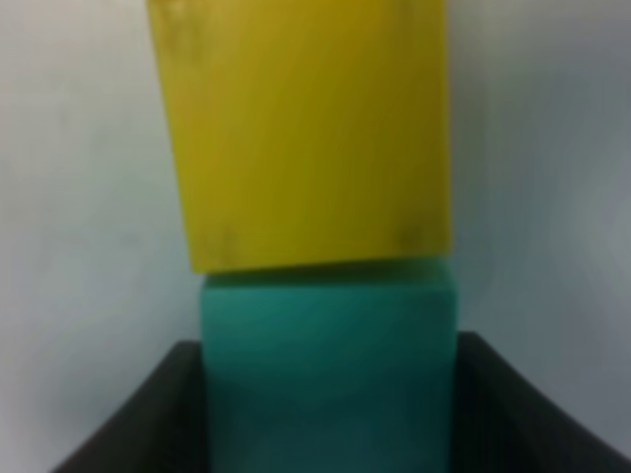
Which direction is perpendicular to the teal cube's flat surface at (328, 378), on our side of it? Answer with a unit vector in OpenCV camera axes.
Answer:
[0.01, 0.27, -0.96]
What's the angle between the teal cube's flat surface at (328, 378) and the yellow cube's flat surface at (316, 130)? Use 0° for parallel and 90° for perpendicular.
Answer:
2 degrees
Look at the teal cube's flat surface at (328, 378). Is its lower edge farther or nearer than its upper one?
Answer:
farther
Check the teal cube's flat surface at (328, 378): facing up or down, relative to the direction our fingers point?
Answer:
up
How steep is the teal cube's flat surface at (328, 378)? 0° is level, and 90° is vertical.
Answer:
4 degrees
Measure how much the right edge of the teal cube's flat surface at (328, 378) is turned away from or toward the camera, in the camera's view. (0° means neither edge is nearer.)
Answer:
away from the camera by 1 degree
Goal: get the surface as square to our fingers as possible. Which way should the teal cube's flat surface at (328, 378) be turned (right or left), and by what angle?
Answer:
turn it right by 2 degrees
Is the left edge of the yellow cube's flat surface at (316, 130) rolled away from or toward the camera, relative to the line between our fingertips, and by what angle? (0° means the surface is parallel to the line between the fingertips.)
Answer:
0 degrees
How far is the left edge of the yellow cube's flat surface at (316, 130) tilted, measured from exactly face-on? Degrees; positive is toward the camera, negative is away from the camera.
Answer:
2
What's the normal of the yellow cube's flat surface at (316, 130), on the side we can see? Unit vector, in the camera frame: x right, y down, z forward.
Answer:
[0.03, 0.29, -0.96]
